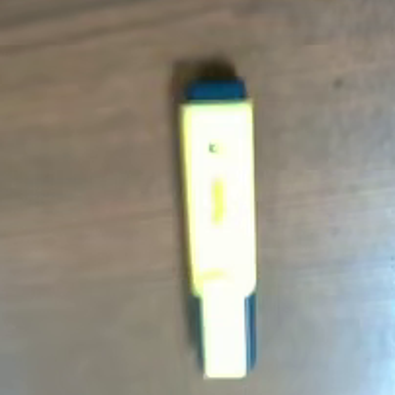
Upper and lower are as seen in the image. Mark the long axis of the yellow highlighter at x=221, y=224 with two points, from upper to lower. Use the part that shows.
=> x=214, y=78 and x=228, y=378
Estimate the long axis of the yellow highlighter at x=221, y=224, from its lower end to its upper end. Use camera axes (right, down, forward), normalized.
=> [-0.05, -0.96, -0.29]
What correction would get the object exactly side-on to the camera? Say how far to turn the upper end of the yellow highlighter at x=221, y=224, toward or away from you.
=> turn it 20° away from me
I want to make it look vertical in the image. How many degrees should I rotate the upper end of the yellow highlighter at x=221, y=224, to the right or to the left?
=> turn it 3° to the right
